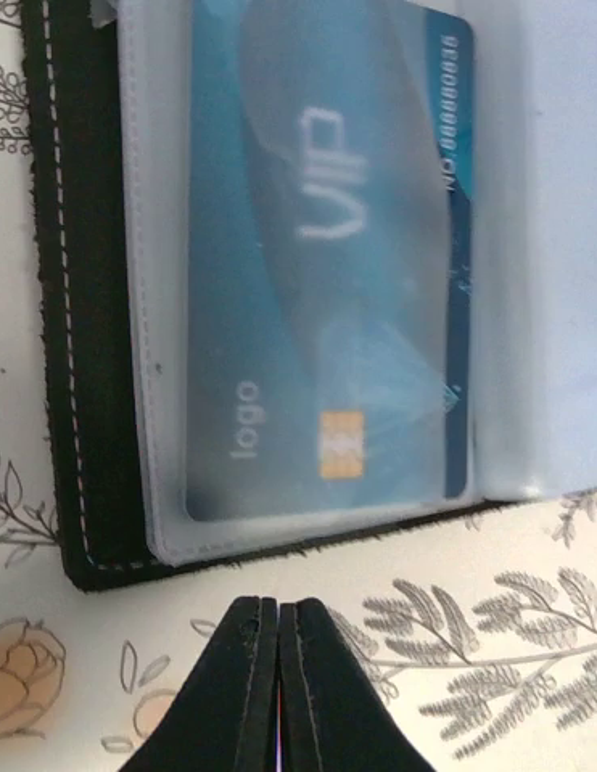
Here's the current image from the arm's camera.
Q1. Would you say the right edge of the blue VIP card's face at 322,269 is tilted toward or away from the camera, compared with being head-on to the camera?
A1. away

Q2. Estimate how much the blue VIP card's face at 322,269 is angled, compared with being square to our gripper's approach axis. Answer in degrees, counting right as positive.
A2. 29

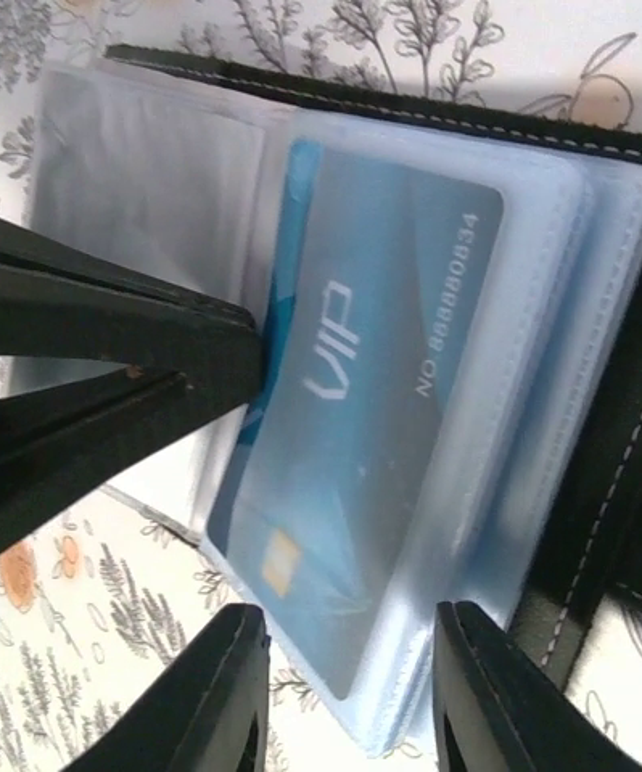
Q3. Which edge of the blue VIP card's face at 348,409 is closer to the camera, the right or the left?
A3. right

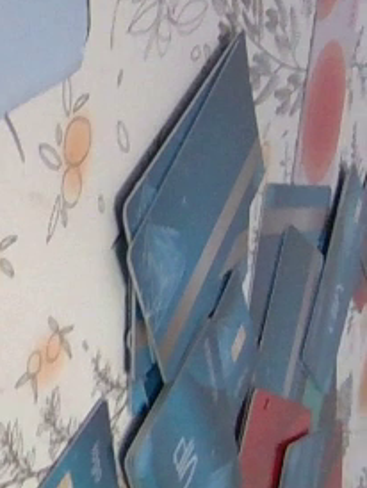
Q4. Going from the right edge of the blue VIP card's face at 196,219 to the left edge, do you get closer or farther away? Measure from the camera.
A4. closer

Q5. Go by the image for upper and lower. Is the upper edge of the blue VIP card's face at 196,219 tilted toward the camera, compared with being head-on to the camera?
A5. yes

